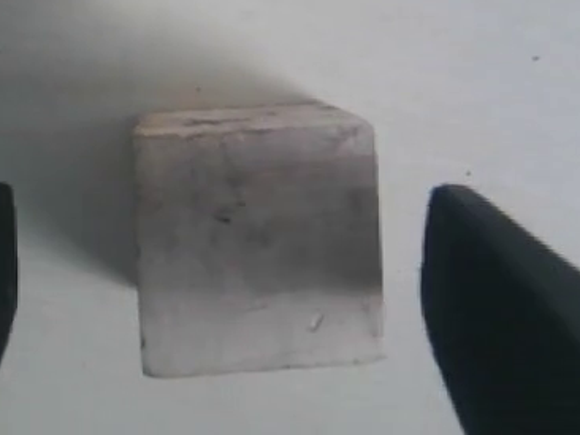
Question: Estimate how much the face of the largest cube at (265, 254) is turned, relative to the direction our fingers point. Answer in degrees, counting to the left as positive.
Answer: 0

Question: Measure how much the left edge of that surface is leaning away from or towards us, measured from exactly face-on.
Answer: Towards us by 5 degrees.

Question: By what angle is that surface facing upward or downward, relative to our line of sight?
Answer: Downward by 14 degrees.

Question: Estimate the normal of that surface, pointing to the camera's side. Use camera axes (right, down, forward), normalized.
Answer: (0.12, 0.20, -0.97)

